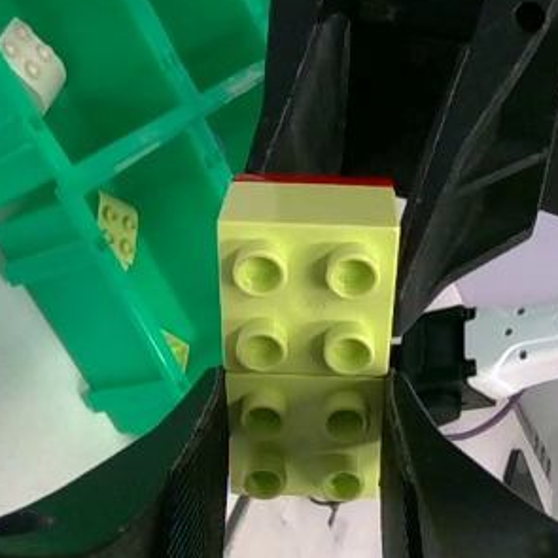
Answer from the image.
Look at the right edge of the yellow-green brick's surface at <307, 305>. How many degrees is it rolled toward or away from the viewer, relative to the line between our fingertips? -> 2° away
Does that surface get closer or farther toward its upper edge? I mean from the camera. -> Closer
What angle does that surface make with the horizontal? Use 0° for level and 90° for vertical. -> 68°
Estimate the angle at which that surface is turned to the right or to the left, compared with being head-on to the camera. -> 1° left
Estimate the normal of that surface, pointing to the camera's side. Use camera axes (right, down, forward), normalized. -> [-0.05, 0.48, -0.88]
